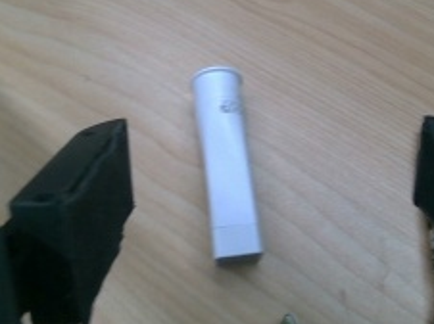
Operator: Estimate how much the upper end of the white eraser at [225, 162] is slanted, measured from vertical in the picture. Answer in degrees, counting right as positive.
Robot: -8
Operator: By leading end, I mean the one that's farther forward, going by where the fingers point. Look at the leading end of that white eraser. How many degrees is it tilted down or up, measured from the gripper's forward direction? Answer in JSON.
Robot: {"direction": "up", "degrees": 44}
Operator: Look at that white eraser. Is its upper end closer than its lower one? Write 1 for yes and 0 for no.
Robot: 0
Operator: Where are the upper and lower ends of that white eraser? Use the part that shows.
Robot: [213, 67] and [239, 262]
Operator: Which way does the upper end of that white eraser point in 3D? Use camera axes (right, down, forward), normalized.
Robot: [-0.12, -0.92, 0.37]
